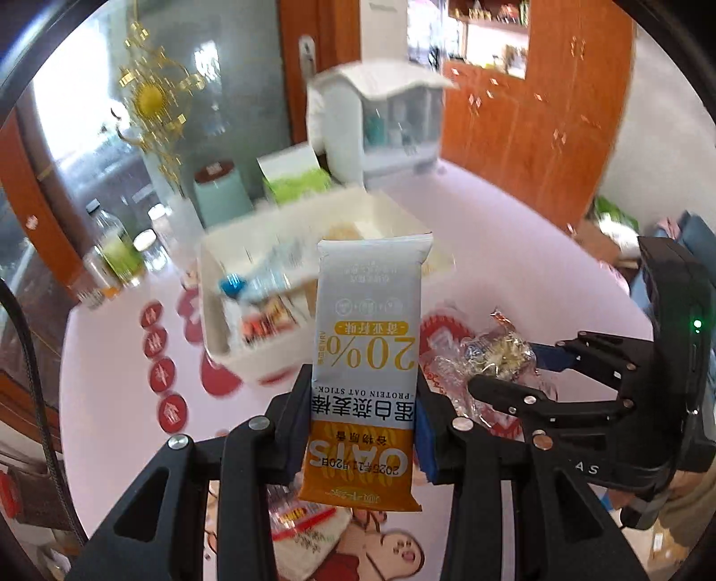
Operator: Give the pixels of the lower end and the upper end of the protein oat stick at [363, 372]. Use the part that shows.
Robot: [355, 510] and [369, 231]
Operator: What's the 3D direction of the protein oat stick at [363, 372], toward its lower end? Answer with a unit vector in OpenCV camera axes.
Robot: x=-0.05, y=0.96, z=-0.28
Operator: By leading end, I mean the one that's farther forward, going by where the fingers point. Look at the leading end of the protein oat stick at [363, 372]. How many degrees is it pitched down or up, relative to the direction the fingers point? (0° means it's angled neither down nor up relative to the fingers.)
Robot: Up by 61 degrees.
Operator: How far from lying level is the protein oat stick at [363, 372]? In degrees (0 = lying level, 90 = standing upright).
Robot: 24 degrees.
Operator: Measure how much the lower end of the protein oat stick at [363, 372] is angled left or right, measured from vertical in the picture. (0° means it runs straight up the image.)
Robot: Left by 3 degrees.
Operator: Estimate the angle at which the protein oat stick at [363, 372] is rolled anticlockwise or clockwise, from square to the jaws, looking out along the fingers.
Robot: Clockwise by 3 degrees.
